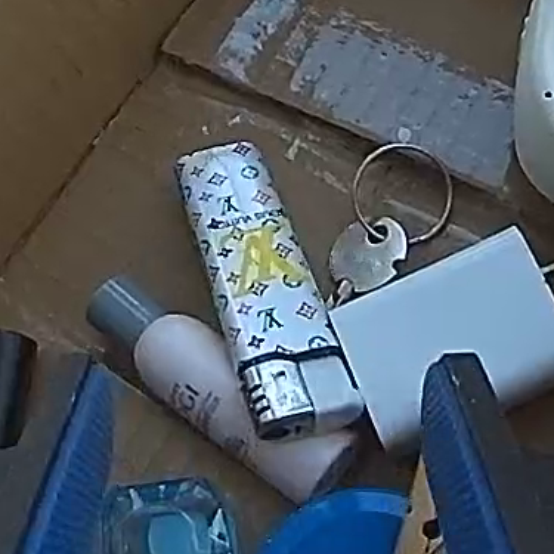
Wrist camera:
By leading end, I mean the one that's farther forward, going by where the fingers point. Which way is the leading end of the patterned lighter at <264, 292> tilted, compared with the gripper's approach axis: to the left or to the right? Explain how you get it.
Ends: upper <212, 145>; lower <318, 438>
Axis, lower to upper (right, down, forward): (-0.29, -0.76, 0.58)
Fingers: (-0.02, -0.39, 0.92)
Result: Left.
